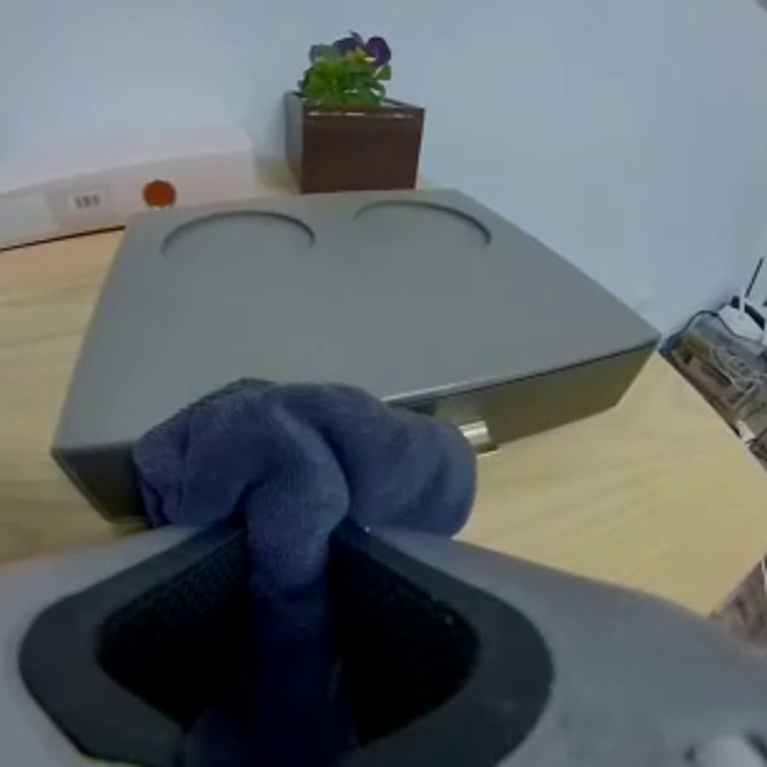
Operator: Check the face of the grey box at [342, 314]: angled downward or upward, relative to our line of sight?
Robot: Upward.
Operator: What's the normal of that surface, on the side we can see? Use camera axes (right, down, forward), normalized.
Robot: x=0.16, y=-0.69, z=-0.71
